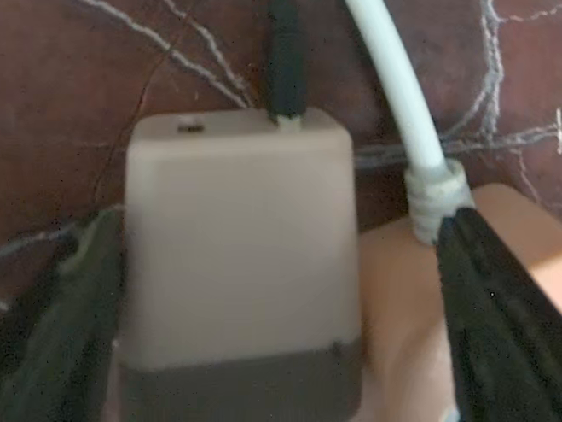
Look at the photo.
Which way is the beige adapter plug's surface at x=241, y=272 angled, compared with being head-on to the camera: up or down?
down
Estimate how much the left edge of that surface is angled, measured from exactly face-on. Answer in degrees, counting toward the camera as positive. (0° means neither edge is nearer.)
7
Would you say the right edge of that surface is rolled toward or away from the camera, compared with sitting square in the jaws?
away
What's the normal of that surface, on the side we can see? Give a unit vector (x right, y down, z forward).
(0.18, 0.30, -0.94)
